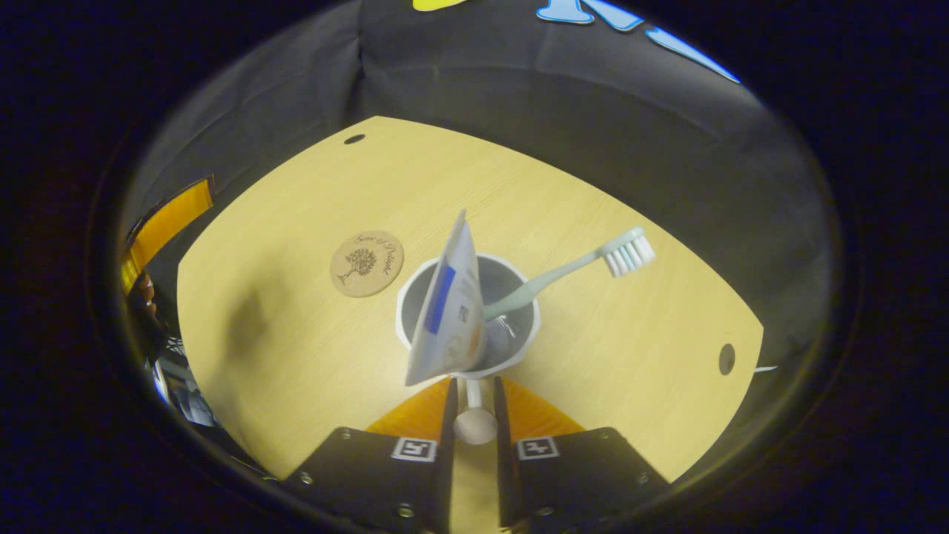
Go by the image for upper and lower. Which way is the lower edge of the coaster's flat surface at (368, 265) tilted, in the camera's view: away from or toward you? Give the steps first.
Normal (right, down, forward): [0.00, -0.54, -0.84]
Result: Toward

